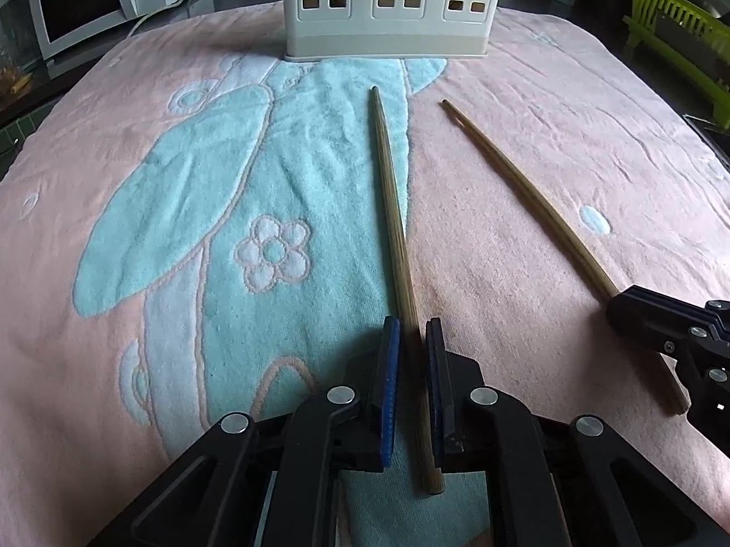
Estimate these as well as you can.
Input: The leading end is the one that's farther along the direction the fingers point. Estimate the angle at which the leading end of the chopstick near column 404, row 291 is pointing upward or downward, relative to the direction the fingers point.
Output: 40° up.
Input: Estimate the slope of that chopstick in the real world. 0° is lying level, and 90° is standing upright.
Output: 1°.
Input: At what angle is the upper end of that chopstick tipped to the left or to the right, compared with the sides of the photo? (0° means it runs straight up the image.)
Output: 9° left.
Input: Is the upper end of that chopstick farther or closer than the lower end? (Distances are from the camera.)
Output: Farther.
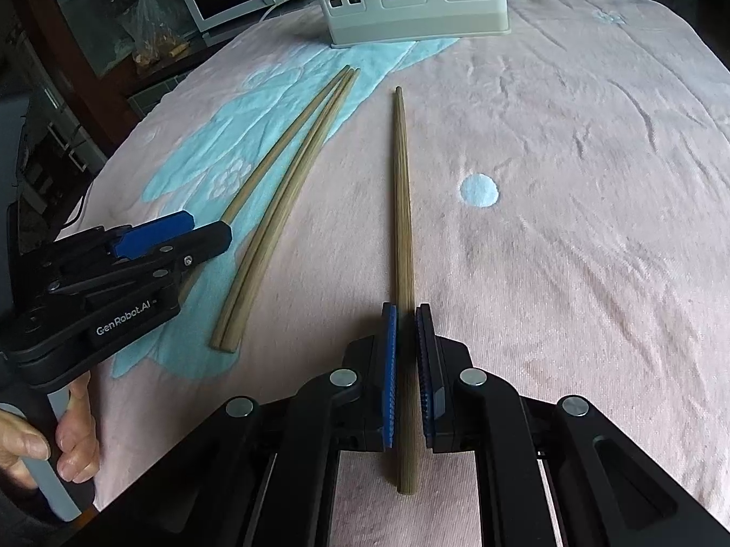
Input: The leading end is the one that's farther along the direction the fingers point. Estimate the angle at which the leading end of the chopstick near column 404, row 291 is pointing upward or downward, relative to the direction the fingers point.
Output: 38° up.
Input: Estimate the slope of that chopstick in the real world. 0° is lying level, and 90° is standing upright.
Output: 0°.
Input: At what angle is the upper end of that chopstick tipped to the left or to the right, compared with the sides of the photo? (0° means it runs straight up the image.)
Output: 2° left.
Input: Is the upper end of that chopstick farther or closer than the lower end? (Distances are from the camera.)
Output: Farther.
